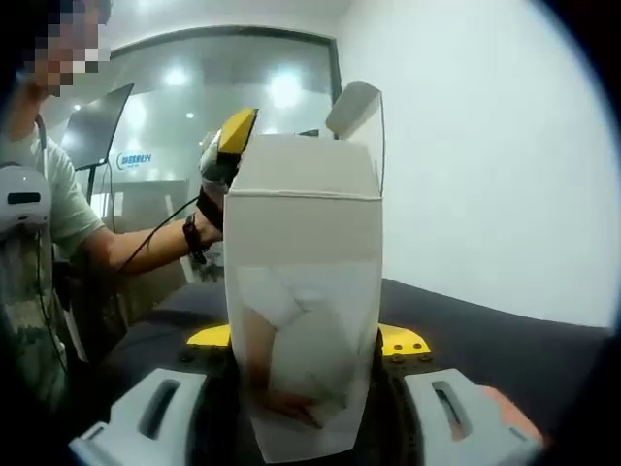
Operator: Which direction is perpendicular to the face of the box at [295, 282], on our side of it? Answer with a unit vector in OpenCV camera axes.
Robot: (0.15, -0.04, -0.99)
